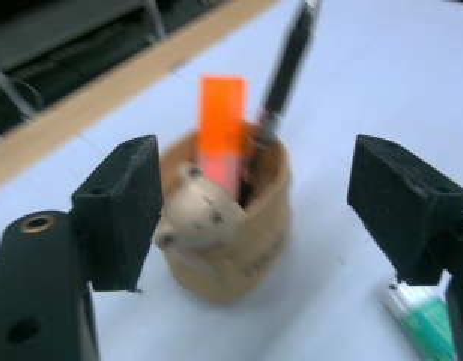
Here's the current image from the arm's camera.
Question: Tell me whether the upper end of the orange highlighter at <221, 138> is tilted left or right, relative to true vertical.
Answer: right

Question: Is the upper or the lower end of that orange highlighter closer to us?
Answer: the upper end

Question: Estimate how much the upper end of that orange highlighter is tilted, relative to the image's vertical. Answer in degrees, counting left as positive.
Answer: 0

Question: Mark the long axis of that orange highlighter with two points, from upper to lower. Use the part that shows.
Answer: <220, 75> and <221, 199>

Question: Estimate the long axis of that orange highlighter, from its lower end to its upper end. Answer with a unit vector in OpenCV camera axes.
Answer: [0.00, -0.96, -0.27]

